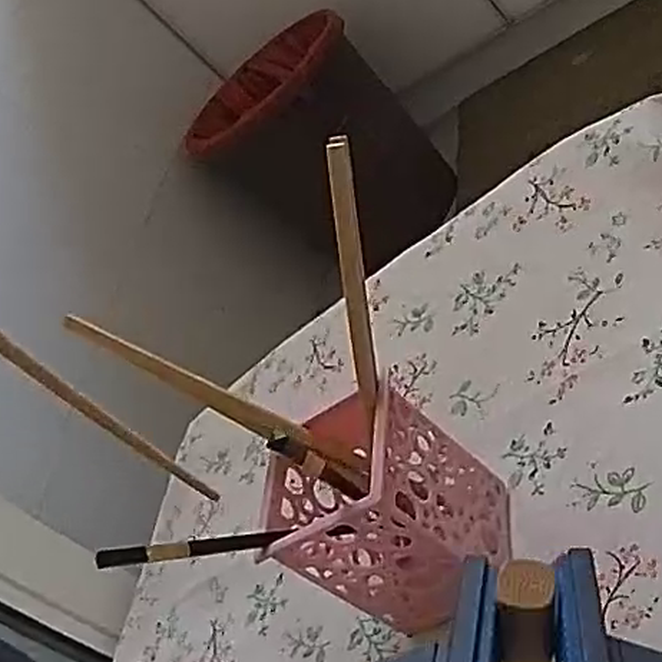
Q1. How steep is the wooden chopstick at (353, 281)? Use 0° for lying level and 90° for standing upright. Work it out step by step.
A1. Ends: upper (336, 136); lower (373, 426)
Axis, lower to upper (right, down, forward): [-0.14, -0.96, -0.24]
Up: [-0.68, -0.56, -0.47]
Result: 48°

